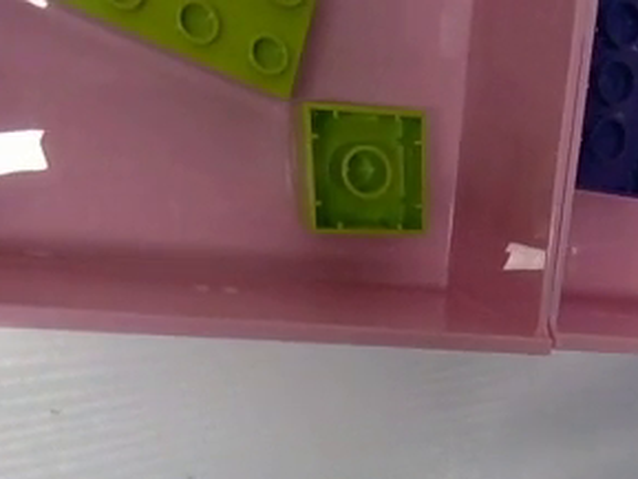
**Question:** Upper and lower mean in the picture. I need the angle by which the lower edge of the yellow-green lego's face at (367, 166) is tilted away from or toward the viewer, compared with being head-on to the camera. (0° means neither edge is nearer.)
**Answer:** Away by 2 degrees

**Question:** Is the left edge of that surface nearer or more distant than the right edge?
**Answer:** Nearer

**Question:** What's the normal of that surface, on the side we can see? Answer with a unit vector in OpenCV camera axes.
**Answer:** x=0.21, y=0.10, z=-0.97

